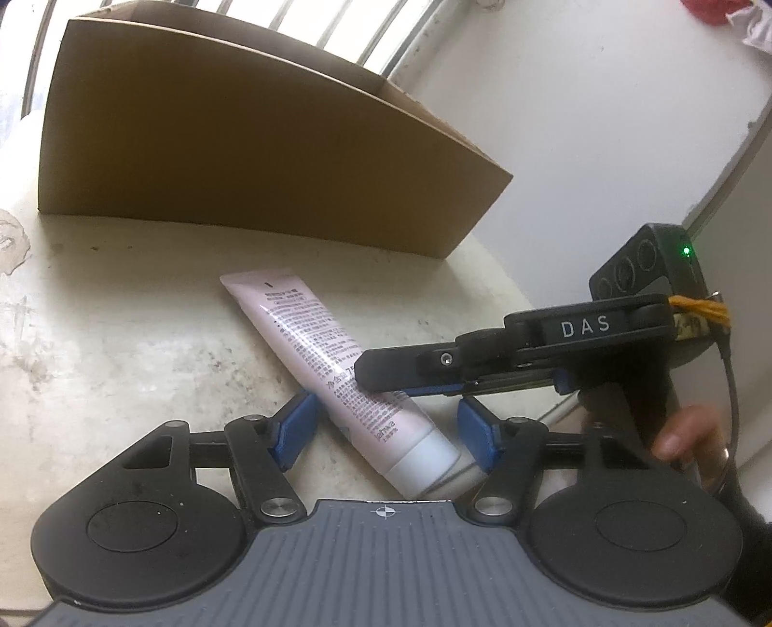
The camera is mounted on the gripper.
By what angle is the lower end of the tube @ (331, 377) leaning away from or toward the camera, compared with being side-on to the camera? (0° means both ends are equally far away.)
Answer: Toward by 21 degrees.
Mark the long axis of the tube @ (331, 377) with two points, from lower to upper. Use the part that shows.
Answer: (434, 483) and (235, 263)
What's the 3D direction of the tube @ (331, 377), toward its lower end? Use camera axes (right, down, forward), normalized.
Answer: x=0.68, y=0.65, z=-0.33
